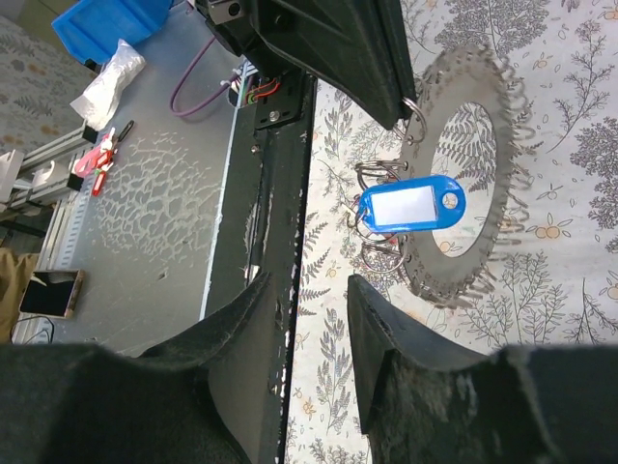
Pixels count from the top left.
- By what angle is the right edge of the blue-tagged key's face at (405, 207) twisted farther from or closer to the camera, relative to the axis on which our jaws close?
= 32 deg closer to the camera.
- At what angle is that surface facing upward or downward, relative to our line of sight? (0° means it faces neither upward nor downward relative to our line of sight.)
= 9 deg downward.
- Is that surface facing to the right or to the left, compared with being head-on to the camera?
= To the left.
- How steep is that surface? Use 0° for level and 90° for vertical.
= 31 deg.
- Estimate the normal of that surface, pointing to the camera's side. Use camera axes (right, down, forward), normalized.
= (-0.55, 0.20, -0.81)
